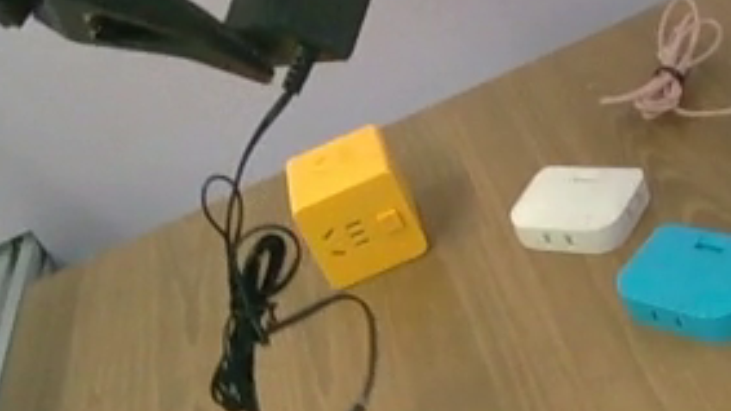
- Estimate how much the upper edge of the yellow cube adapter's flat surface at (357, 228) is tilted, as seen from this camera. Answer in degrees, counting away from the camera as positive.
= -32
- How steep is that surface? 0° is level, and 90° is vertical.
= 90°.
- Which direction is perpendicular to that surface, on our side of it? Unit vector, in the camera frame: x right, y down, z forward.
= (0.07, 0.51, -0.86)
